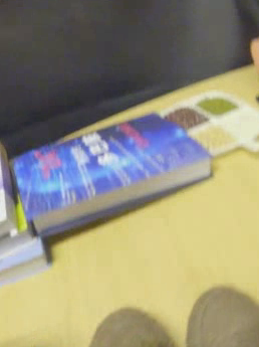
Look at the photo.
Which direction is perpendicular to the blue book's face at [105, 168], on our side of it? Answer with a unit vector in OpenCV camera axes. [-0.15, -0.81, -0.57]
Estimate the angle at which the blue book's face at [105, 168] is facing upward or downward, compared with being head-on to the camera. 56 degrees upward
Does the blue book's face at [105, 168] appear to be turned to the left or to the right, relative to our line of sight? To the left
